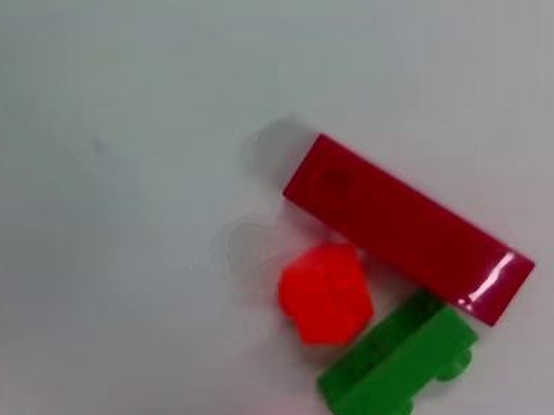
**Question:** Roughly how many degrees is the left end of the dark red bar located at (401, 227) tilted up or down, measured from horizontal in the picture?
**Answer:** 32° up

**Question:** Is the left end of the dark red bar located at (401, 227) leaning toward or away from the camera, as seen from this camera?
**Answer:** Toward the camera

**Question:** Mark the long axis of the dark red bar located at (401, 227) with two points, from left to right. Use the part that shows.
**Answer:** (301, 163) and (512, 297)

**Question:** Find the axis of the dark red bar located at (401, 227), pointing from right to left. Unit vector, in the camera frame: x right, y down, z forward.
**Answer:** x=-0.83, y=-0.54, z=-0.11

